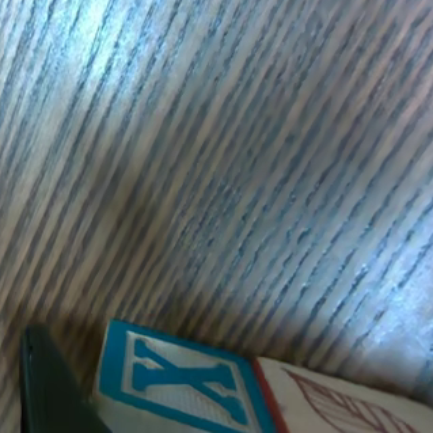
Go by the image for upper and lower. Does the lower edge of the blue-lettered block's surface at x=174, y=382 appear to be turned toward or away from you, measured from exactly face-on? toward
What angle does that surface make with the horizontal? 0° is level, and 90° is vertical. 86°
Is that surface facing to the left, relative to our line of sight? no
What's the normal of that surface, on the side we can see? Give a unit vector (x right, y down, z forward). [0.22, -0.94, -0.25]
